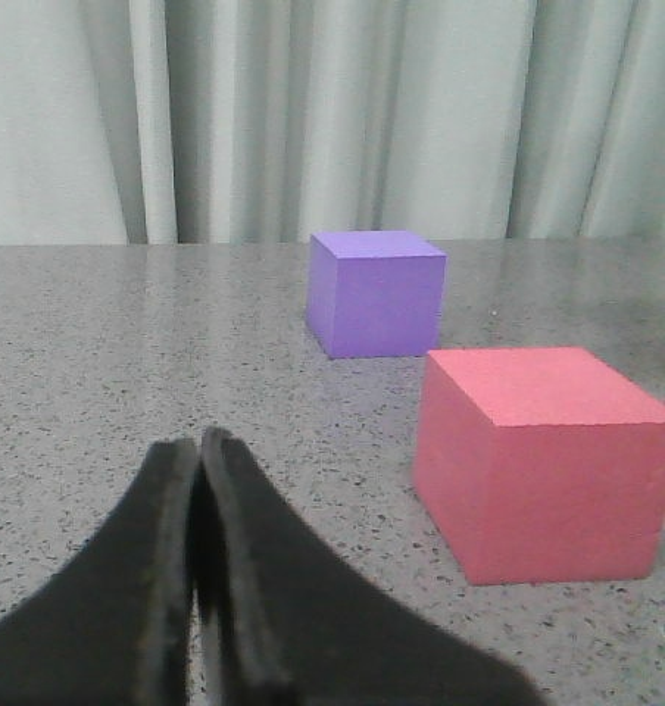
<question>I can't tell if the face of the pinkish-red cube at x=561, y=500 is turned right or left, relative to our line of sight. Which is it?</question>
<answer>right</answer>
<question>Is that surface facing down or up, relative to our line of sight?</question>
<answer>down</answer>
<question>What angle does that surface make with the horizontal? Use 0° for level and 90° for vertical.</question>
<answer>90 degrees</answer>
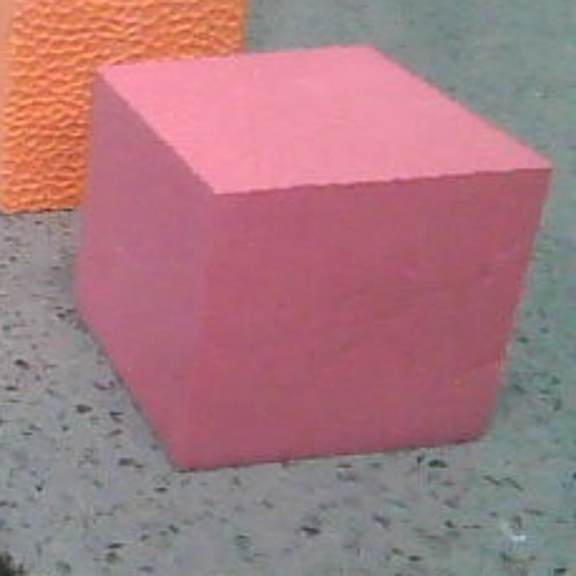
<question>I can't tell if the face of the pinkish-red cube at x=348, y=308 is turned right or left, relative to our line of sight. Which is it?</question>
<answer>right</answer>
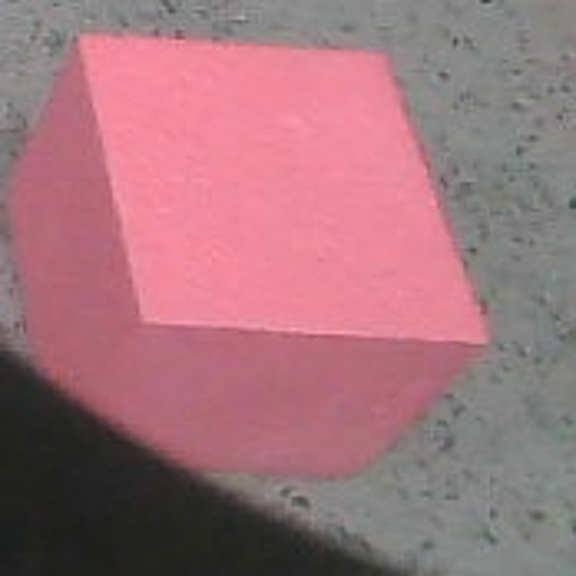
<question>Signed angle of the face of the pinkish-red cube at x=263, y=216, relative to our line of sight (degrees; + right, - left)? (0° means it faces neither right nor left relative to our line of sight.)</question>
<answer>23</answer>
